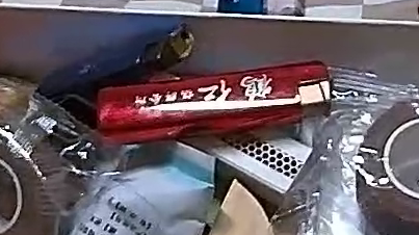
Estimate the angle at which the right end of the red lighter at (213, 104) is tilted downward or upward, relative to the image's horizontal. 8 degrees up
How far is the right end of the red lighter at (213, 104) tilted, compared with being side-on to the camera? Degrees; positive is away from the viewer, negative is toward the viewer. -4
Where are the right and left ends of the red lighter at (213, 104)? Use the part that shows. (331, 86) and (95, 119)
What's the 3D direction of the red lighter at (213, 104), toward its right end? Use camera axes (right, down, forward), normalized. x=0.99, y=-0.14, z=-0.08
